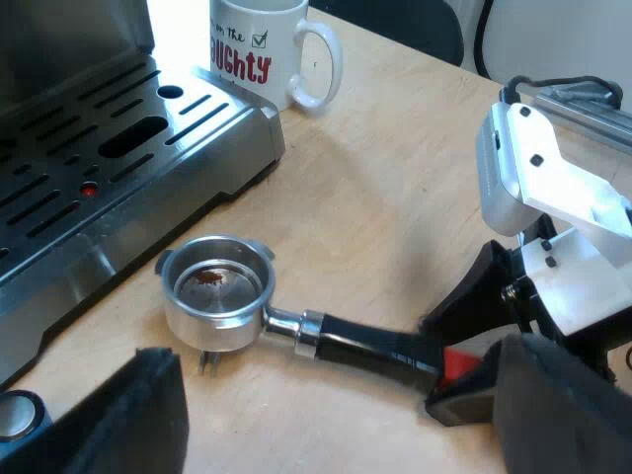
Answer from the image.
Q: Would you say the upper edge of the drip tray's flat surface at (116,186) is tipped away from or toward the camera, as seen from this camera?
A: away from the camera
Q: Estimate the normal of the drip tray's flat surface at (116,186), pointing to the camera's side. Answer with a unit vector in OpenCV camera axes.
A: (0.13, -0.69, -0.71)
